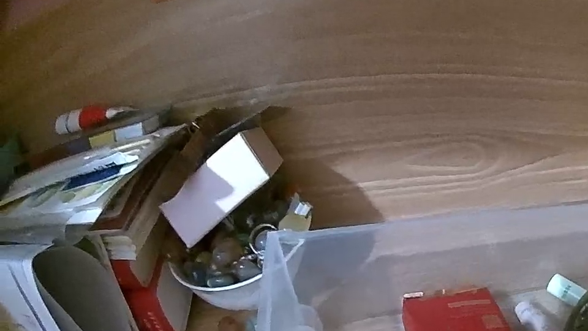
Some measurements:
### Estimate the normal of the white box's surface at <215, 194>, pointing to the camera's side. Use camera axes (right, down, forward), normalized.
(-0.05, 0.19, -0.98)

